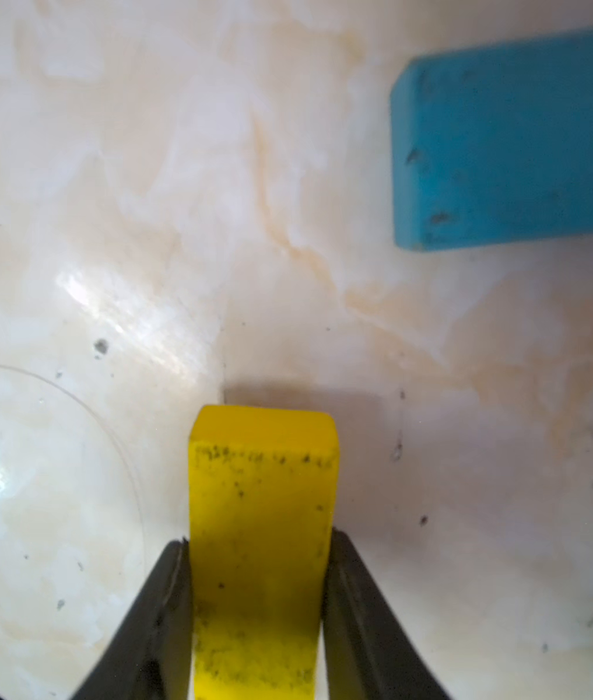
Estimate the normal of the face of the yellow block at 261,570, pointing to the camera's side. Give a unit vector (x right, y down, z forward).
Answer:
(0.01, 0.28, -0.96)
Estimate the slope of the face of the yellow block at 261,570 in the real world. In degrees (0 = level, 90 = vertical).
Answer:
1°.
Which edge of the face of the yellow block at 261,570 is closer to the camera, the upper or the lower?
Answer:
Upper.
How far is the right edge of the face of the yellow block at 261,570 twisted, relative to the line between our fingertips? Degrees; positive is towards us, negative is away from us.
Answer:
4
